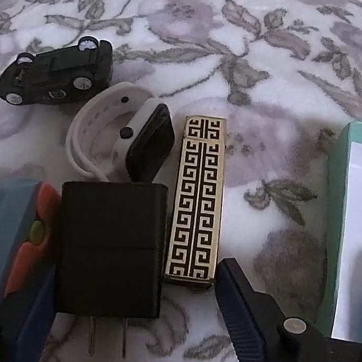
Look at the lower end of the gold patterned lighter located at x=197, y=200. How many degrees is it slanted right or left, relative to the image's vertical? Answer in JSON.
{"direction": "left", "degrees": 7}
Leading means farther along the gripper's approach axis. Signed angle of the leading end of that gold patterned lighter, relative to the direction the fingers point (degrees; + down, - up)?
-48
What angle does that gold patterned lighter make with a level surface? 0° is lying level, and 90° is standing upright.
0°
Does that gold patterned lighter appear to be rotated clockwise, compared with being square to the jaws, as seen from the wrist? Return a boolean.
True
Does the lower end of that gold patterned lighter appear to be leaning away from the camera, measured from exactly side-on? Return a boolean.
False
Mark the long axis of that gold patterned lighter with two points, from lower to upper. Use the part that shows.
x=185, y=285 and x=206, y=116
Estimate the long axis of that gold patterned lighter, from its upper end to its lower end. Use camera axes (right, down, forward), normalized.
[-0.13, 0.88, -0.46]
